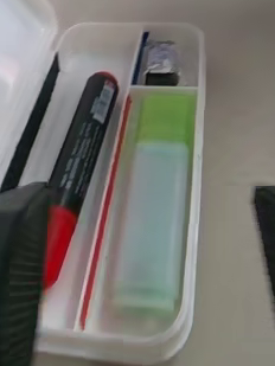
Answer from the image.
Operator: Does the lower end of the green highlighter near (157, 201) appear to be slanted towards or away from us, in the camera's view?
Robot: Towards us.
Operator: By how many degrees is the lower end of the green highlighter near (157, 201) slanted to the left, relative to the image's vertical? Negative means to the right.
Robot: 6
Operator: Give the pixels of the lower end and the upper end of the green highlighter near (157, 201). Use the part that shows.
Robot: (145, 315) and (168, 89)
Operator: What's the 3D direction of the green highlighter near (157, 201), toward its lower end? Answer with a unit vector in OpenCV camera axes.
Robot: [-0.11, 0.80, -0.58]
